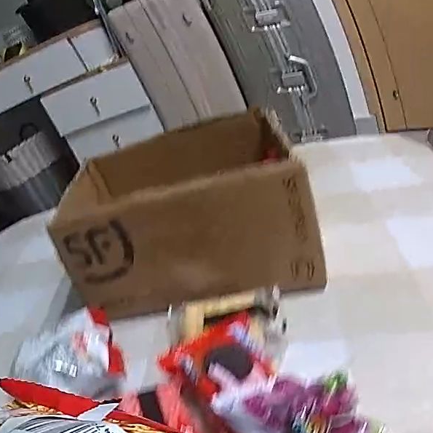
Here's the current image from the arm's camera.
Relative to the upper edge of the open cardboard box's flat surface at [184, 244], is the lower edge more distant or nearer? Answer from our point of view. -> More distant.
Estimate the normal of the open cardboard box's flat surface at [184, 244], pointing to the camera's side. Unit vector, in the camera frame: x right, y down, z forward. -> [-0.02, 0.44, -0.90]
